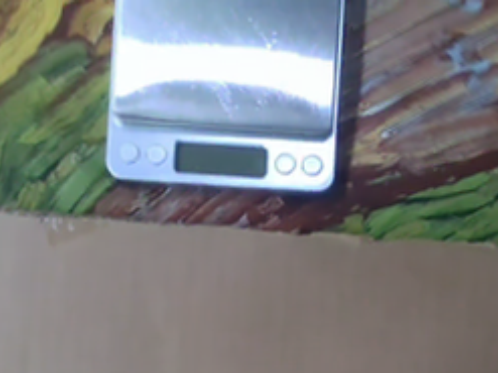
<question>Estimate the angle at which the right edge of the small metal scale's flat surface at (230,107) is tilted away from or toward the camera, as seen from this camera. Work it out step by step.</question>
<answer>Normal (right, down, forward): [-0.05, -0.15, -0.99]
Result: 4 degrees toward</answer>
